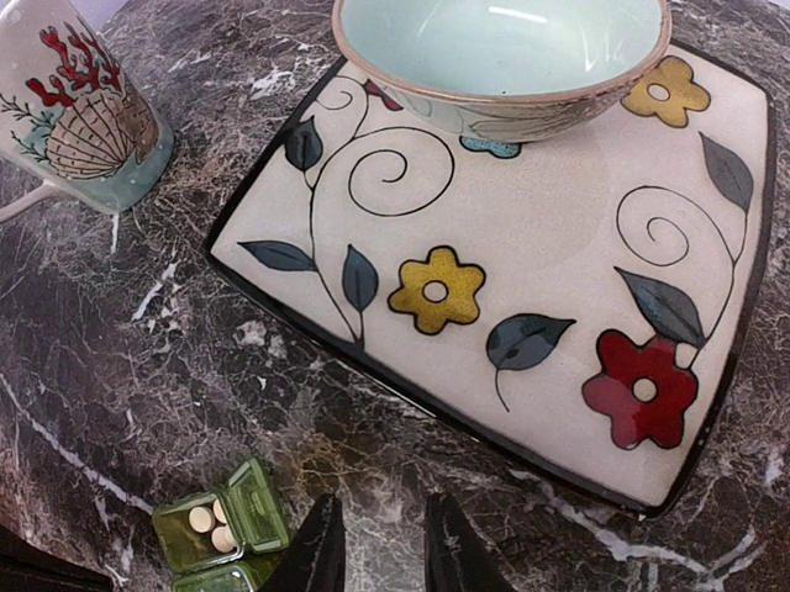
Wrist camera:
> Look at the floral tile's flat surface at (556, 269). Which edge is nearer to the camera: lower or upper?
the lower edge
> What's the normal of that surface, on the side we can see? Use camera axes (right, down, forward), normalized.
x=-0.24, y=-0.35, z=-0.90
